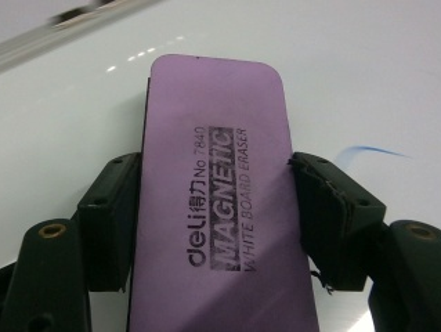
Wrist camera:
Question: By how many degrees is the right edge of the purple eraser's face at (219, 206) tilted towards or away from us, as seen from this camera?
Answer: 11° away.

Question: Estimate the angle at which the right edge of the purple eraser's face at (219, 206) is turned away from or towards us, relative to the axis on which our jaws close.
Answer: 5° away.

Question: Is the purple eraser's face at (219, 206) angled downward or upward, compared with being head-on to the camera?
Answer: Up.

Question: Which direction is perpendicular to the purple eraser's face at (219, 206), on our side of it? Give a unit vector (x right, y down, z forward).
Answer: x=0.19, y=-0.39, z=-0.90

